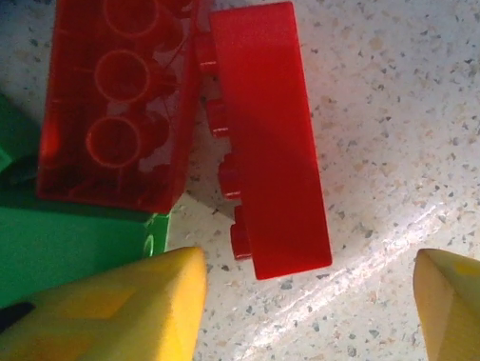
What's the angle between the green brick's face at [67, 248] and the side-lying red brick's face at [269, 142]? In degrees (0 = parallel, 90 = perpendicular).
2 degrees.
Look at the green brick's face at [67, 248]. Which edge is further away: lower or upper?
Lower.
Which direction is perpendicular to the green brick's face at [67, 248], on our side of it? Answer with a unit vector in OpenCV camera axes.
x=-0.03, y=0.20, z=-0.98
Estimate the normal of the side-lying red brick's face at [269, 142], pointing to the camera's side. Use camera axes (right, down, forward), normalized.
x=-0.04, y=0.23, z=-0.97
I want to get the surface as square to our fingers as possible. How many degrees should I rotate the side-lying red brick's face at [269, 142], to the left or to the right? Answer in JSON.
{"turn": "left", "degrees": 9}
